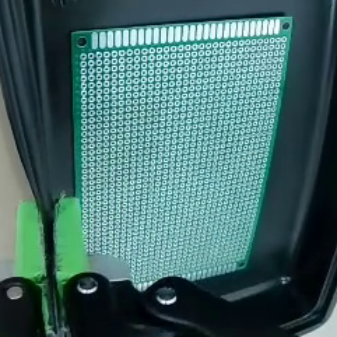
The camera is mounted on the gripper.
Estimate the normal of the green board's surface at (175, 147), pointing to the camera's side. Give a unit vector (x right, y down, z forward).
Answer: (0.36, 0.54, -0.77)
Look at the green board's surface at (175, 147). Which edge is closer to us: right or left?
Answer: the left edge
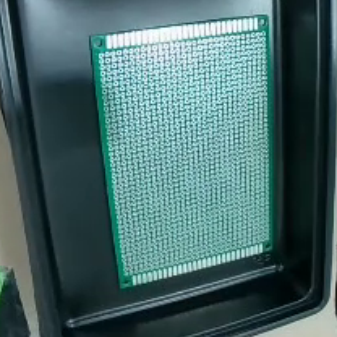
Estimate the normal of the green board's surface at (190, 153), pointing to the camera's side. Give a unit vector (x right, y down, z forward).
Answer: (0.34, 0.36, -0.87)
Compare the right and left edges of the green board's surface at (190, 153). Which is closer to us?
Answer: the left edge
